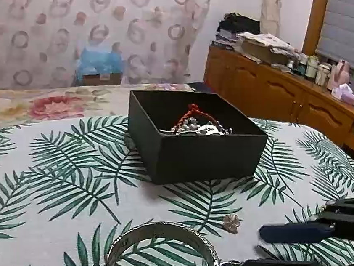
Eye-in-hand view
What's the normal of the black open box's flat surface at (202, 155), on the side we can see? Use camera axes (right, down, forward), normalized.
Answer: (0.35, 0.48, -0.80)
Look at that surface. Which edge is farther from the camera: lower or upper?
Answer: the lower edge
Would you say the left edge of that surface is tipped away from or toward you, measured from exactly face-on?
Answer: toward me
